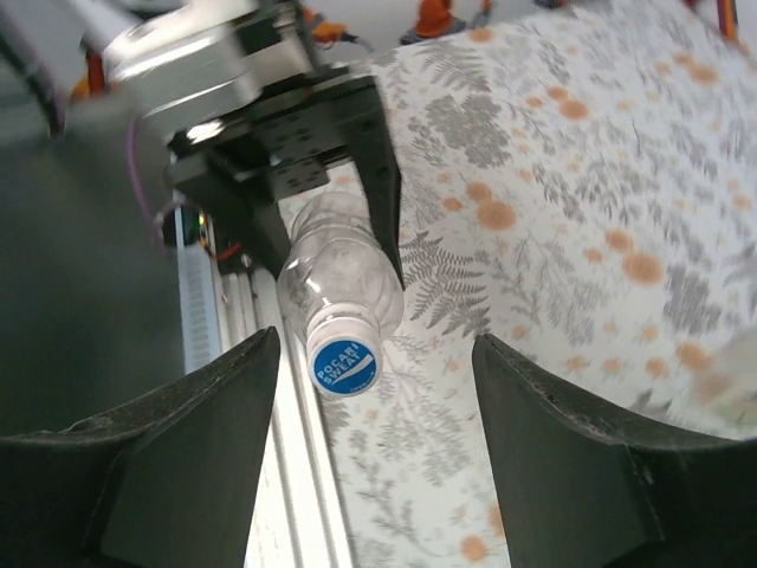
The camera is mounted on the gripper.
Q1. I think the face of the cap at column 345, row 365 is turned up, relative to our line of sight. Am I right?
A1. no

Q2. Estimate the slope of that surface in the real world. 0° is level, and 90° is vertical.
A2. 52°

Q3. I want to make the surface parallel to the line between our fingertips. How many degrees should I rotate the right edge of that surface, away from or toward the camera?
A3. turn it 8° toward the camera

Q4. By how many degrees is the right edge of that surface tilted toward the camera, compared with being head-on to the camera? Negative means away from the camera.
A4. -4

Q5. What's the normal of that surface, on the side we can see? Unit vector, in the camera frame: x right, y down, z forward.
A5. [0.13, 0.36, -0.92]

